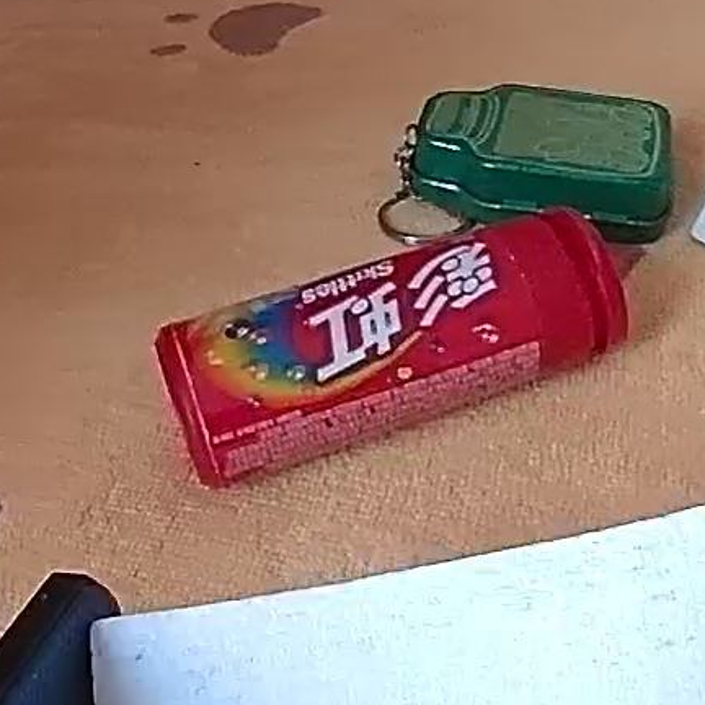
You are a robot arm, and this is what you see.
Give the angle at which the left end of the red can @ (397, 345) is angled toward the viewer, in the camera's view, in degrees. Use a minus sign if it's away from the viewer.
15
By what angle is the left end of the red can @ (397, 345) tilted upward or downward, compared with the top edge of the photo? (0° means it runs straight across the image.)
down by 20°
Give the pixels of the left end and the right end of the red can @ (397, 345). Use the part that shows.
(178, 423) and (615, 266)
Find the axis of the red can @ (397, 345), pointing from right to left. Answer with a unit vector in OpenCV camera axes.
[-0.92, 0.33, -0.20]
